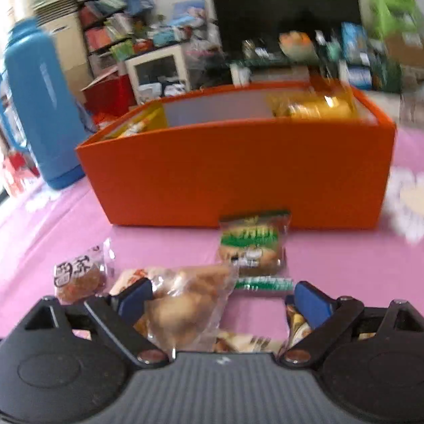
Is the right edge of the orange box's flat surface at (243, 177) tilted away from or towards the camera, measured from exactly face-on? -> Towards.
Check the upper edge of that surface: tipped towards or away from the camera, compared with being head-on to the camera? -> Towards.
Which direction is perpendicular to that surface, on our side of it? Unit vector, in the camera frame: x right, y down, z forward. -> x=-0.26, y=0.63, z=-0.73
